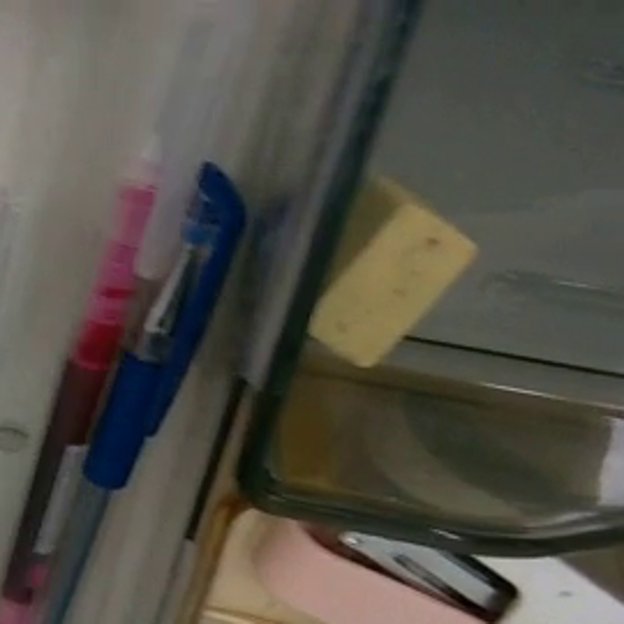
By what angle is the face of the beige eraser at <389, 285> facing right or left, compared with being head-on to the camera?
right by 12 deg

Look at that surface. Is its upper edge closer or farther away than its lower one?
closer

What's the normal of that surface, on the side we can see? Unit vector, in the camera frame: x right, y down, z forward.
x=0.13, y=0.25, z=-0.96

